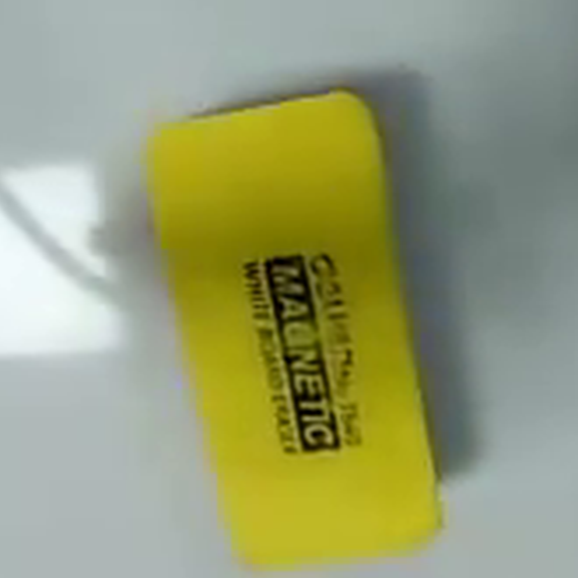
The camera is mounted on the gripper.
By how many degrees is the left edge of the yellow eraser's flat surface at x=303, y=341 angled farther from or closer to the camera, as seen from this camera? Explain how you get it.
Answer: Normal (right, down, forward): (-0.09, 0.23, -0.97)
Result: 4° farther from the camera
